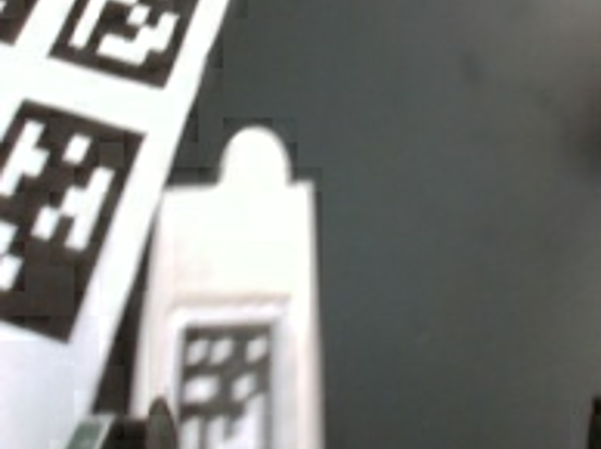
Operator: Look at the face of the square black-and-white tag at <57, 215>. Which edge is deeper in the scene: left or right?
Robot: left
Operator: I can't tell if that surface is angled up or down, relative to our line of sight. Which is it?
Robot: up
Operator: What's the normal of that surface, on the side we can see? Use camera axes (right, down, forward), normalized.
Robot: [-0.07, -0.62, -0.78]
